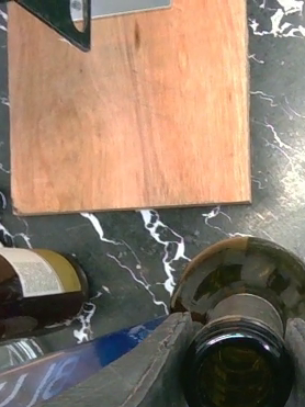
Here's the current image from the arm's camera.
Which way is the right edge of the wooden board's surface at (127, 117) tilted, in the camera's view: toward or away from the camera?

toward

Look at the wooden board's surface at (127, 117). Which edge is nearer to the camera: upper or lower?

lower

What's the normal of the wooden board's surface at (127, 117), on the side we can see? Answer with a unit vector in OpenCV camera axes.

(-0.35, -0.12, -0.93)

